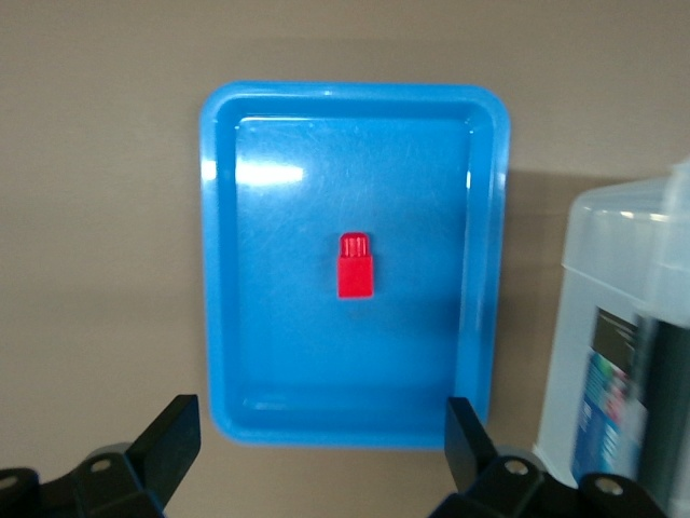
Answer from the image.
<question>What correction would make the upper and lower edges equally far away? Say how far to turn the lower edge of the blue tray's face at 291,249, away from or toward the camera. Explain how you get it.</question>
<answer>Normal (right, down, forward): (0.00, 0.16, -0.99)
Result: Turn it 8 deg toward the camera</answer>
